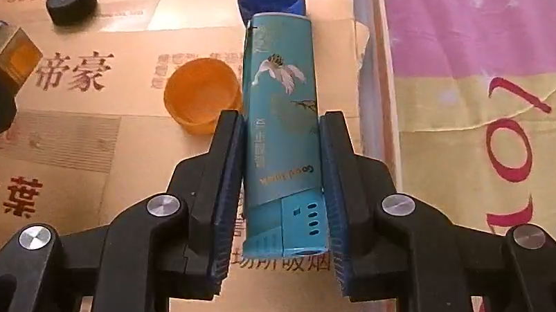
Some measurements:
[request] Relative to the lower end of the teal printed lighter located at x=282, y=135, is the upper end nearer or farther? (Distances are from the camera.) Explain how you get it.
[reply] Ends: upper x=277, y=12; lower x=288, y=257
Axis, lower to upper (right, down, forward): x=-0.03, y=-0.90, z=0.44
Result: farther
